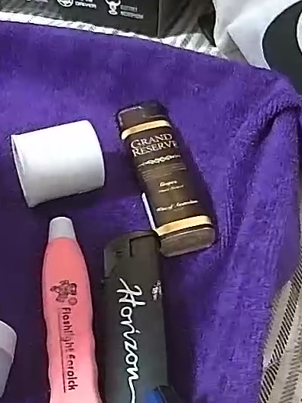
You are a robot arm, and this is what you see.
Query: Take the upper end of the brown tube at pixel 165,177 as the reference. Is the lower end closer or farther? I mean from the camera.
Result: Closer.
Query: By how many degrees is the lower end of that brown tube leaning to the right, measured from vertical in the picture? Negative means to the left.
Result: 20
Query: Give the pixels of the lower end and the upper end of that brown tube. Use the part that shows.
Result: 191,253 and 137,103
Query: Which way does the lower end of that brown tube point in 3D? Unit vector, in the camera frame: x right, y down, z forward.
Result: x=0.23, y=0.75, z=-0.62
